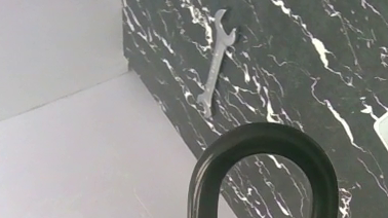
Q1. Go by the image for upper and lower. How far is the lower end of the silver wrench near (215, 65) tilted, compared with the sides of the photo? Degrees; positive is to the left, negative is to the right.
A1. 16

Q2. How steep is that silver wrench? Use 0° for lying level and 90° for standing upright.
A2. 0°

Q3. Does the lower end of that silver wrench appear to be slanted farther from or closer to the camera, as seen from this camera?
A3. farther from the camera

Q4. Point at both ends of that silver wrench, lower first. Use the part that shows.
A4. (201, 116) and (230, 11)

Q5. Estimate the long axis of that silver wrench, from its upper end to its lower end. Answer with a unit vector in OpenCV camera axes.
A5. [-0.15, 0.55, 0.82]

